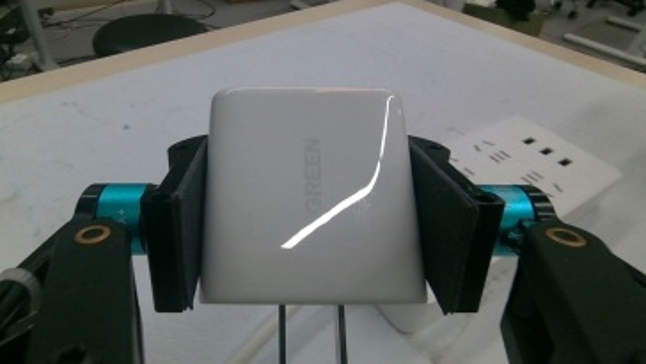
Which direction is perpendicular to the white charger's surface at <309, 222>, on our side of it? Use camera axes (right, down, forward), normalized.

[0.13, -0.24, -0.96]

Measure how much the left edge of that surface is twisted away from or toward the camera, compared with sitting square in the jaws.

0 deg.

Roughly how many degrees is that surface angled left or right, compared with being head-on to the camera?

6 deg right.

